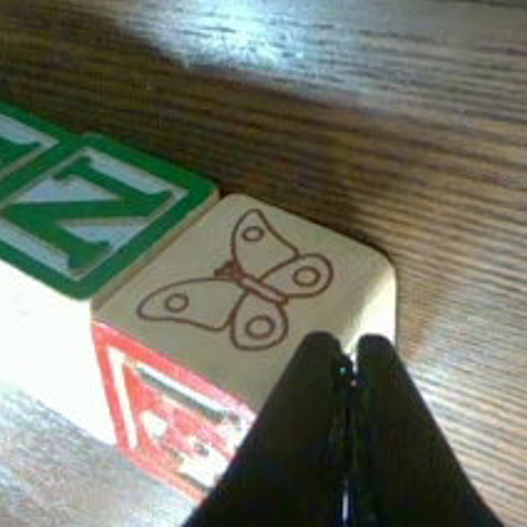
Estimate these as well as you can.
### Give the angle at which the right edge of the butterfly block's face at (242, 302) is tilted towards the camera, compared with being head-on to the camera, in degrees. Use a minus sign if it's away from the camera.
6

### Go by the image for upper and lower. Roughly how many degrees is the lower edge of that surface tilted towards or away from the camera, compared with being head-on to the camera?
Towards by 42°

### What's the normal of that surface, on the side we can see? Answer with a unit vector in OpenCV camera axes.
x=-0.06, y=-0.70, z=-0.72

